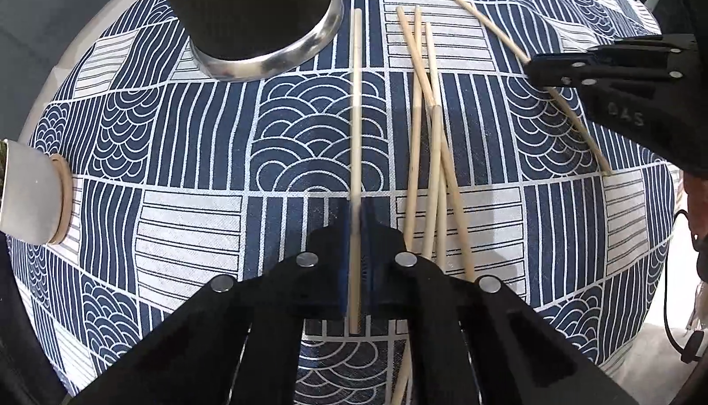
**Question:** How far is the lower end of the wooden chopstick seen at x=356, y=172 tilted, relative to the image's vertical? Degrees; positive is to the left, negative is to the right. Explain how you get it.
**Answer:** Ends: lower x=355, y=333; upper x=356, y=9
Result: 0

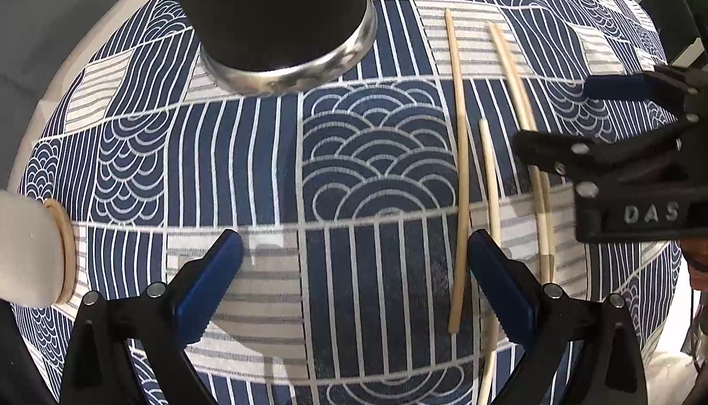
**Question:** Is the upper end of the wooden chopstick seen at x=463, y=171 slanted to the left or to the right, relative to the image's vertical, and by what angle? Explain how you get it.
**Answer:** Ends: upper x=447, y=9; lower x=452, y=333
Result: to the left by 1°

